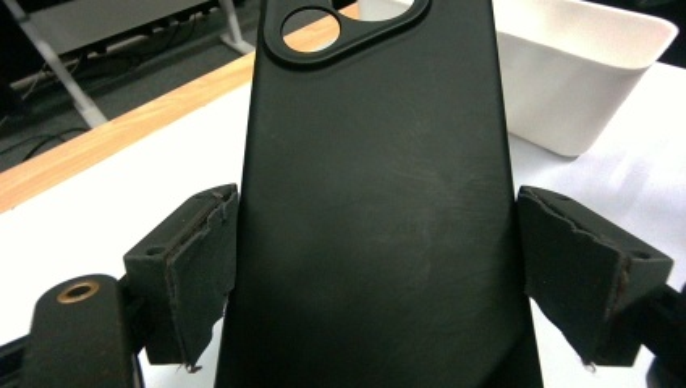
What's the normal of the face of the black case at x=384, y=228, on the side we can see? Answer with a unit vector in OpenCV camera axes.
x=-0.08, y=-0.24, z=-0.97
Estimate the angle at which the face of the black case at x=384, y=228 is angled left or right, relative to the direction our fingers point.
Left by 5 degrees.
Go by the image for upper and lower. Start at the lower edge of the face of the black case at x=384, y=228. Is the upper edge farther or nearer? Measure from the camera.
Farther.
